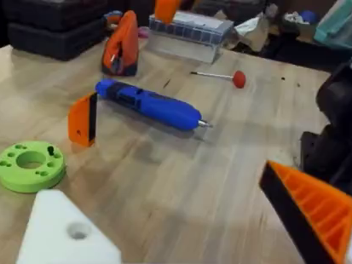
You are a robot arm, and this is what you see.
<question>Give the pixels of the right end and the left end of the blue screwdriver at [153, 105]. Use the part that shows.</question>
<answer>[210, 127] and [96, 83]</answer>
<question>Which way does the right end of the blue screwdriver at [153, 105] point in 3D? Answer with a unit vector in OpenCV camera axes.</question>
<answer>x=0.88, y=0.37, z=-0.30</answer>
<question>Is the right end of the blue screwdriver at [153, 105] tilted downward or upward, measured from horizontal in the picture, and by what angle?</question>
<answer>21° down</answer>
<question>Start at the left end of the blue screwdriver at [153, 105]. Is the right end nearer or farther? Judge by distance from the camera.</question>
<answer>Nearer</answer>
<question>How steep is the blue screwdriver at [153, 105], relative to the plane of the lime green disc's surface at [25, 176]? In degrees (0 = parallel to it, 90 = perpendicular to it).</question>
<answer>1°</answer>
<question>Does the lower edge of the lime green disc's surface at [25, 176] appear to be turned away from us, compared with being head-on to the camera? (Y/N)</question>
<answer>N</answer>
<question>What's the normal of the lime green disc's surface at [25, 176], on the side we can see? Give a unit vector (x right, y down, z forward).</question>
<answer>x=0.18, y=-0.82, z=-0.54</answer>
